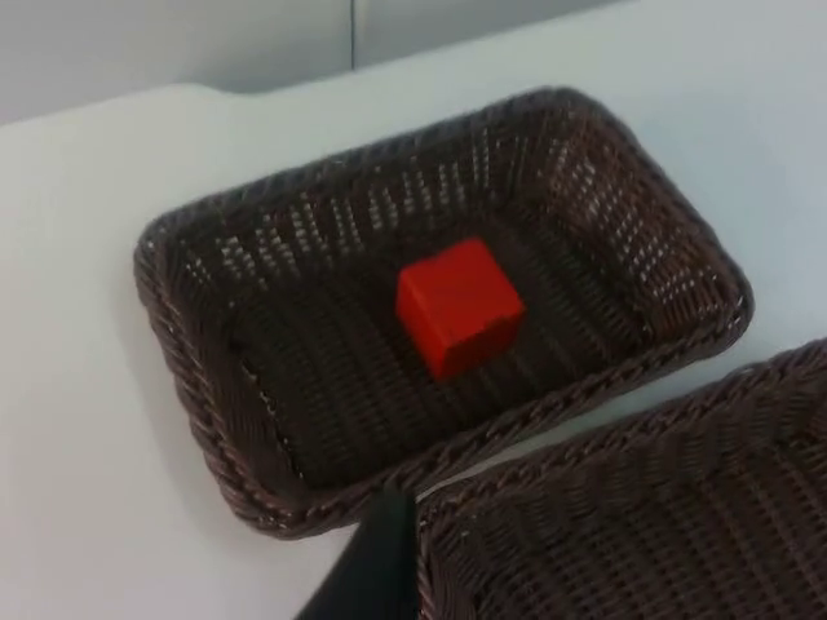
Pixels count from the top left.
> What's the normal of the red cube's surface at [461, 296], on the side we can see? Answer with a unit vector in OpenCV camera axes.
[0.08, -0.46, -0.88]
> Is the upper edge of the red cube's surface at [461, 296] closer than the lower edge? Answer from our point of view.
no
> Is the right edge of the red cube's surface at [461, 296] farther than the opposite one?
yes
